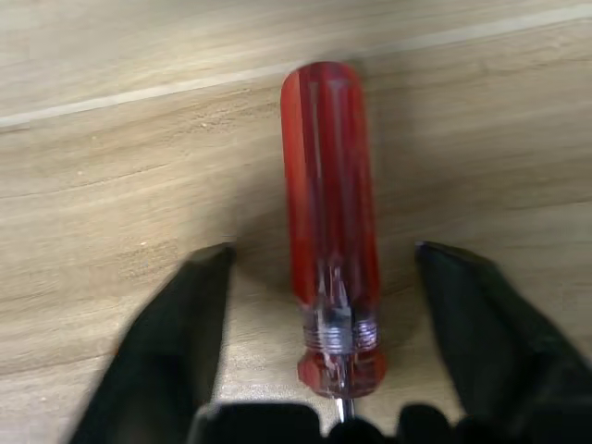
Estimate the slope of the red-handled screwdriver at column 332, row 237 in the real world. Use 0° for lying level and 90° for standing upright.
2 degrees.
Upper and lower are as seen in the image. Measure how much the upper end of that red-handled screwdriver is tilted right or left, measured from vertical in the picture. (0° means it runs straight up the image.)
Left by 5 degrees.
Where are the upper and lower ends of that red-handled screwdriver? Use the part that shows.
column 316, row 62 and column 347, row 420
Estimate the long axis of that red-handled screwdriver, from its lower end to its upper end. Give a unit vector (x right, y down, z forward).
[-0.08, -1.00, 0.03]
